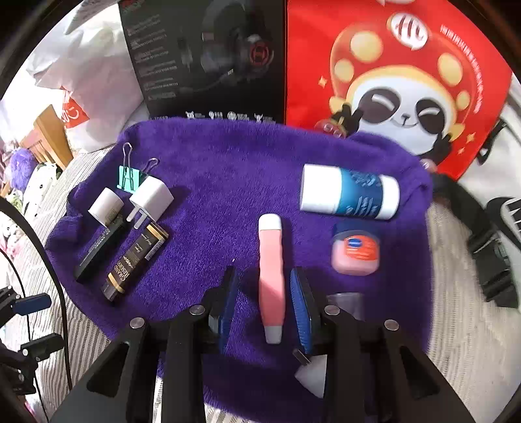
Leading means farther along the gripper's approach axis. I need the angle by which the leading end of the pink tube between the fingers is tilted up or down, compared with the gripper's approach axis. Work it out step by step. Ends: upper (269, 213); lower (273, 344)
Axis, lower to upper (right, down, forward): (-0.01, -0.85, 0.53)
Fingers: (0.02, -0.21, 0.98)
Result: 46 degrees up
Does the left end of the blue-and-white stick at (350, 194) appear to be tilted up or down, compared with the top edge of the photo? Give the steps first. Ends: left (300, 188); right (399, 202)
Result: up
